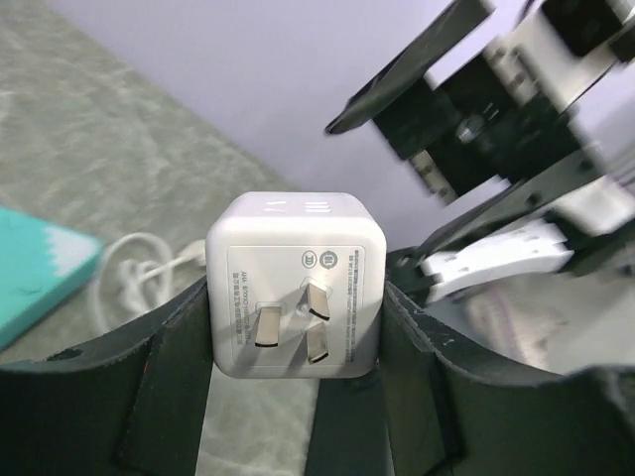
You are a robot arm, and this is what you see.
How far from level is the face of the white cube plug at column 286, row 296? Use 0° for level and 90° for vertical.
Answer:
68 degrees.
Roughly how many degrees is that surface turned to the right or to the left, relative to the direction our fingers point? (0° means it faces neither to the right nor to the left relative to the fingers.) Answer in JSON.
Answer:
{"direction": "right", "degrees": 4}
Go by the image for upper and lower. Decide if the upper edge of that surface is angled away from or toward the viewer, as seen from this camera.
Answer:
Toward.
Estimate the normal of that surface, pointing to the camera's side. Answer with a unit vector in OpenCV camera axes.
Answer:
[0.06, 0.26, -0.96]
